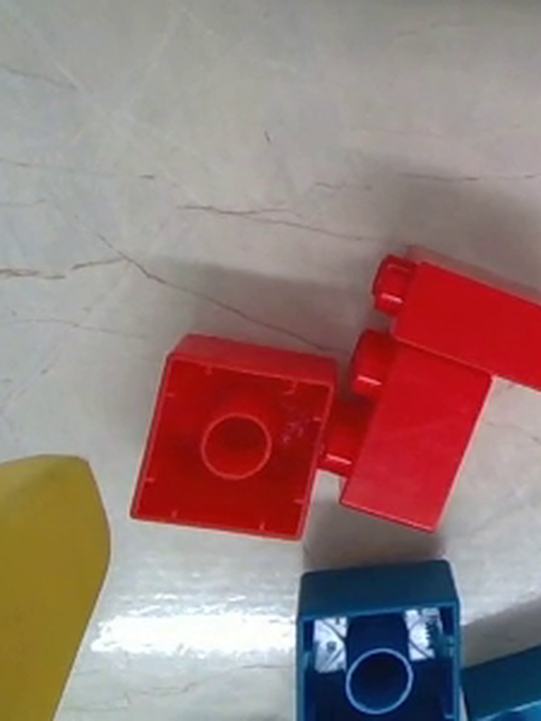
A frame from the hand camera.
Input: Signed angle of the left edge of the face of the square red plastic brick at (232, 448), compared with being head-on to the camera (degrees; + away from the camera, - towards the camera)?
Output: 6
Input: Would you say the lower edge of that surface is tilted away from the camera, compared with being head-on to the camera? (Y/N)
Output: Y
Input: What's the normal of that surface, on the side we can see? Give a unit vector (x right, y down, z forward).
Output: x=-0.07, y=0.20, z=-0.98
